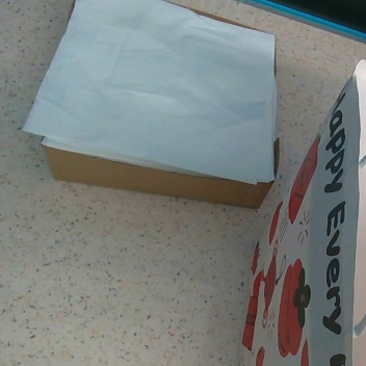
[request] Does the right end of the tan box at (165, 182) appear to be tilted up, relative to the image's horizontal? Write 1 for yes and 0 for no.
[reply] 0
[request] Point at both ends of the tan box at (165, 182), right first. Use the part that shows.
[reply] (269, 199) and (41, 162)
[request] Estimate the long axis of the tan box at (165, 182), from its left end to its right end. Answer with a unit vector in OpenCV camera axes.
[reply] x=0.99, y=0.15, z=0.01
